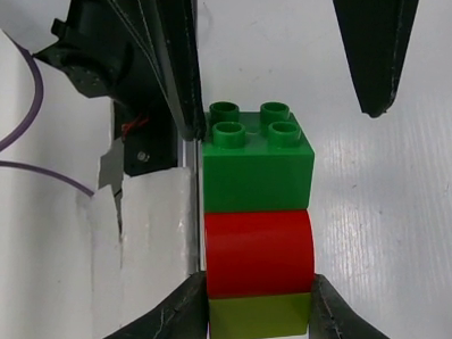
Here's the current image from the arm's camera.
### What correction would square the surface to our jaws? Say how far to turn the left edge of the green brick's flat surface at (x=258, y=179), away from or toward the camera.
turn it away from the camera by 9 deg

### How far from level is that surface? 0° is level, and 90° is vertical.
62 deg

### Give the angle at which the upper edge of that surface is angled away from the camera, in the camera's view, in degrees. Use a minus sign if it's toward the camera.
-34

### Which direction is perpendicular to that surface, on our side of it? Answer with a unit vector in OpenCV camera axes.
[0.06, 0.53, -0.84]

